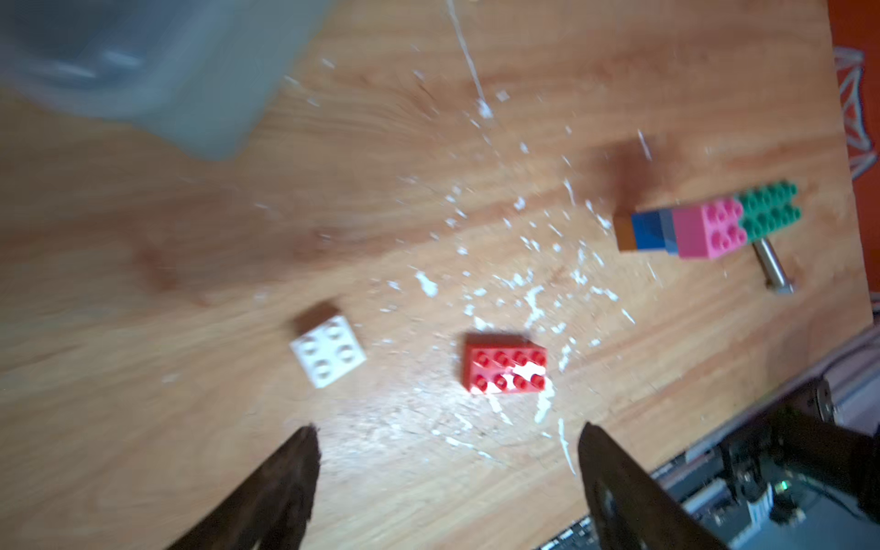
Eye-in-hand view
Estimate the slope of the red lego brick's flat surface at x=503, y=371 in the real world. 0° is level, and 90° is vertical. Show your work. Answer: Normal (right, down, forward): x=0.32, y=0.01, z=-0.95
Up: x=0.31, y=0.01, z=-0.95
Result: 1°.
